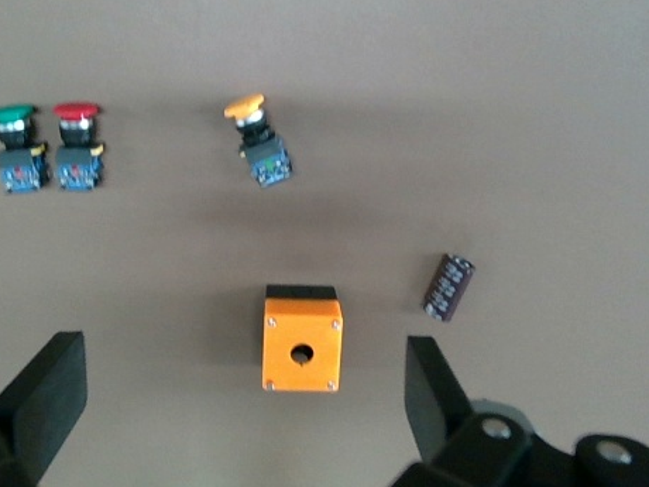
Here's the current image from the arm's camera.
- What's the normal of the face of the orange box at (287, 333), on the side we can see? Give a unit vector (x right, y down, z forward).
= x=0.09, y=0.34, z=-0.93
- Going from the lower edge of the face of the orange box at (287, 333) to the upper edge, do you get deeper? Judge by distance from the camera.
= No
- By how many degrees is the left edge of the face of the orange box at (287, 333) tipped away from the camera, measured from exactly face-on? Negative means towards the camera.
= -2
